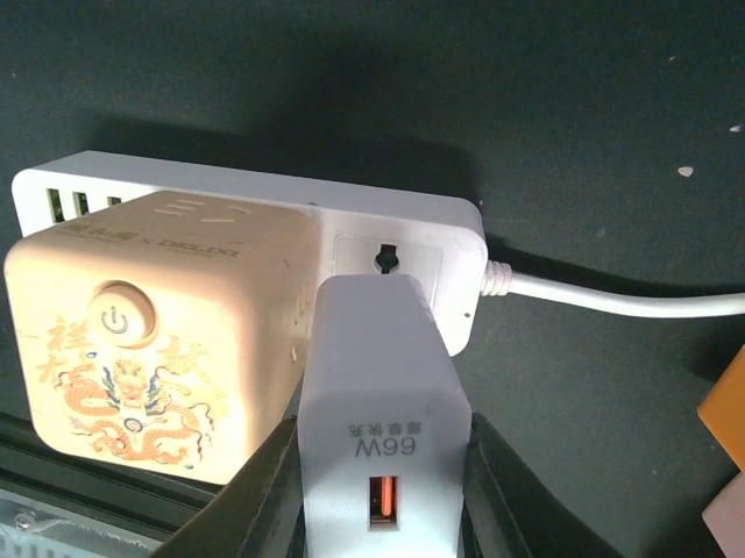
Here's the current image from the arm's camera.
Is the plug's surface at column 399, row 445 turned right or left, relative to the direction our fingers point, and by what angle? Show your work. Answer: Normal (right, down, forward): [0.09, 0.35, -0.93]
Fingers: [0.01, -0.43, 0.90]
Result: right by 6 degrees
